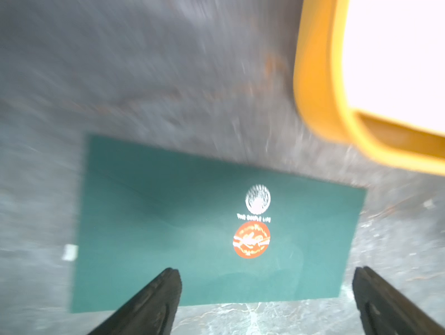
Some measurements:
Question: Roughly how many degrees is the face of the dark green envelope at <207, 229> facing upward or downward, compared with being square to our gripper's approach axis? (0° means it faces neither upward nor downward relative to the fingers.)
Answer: 16 degrees up

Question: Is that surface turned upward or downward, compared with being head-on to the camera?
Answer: Down

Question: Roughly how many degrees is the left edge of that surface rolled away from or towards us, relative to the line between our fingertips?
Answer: 18 degrees towards

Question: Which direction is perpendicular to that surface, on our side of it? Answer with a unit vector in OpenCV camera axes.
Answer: [0.10, 0.18, -0.98]

